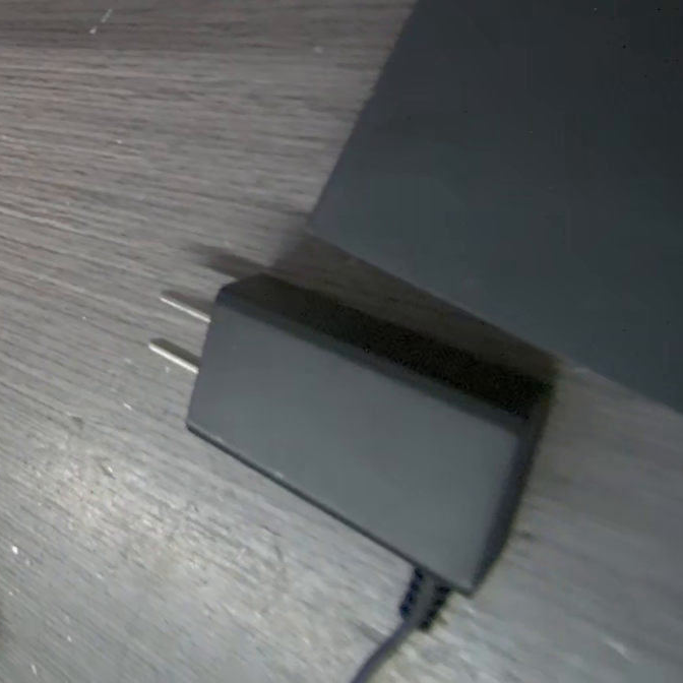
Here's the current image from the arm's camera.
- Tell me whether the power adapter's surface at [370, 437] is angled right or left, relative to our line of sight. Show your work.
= Normal (right, down, forward): (-0.30, 0.20, -0.93)
Result: left
